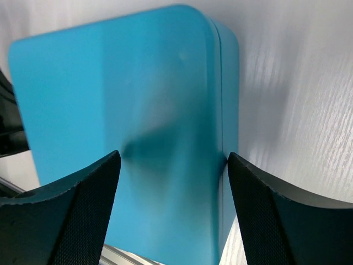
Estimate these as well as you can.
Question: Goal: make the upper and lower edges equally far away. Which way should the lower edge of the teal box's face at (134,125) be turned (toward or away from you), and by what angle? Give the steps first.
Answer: Normal (right, down, forward): x=-0.42, y=0.26, z=-0.87
Result: turn it 17° toward me

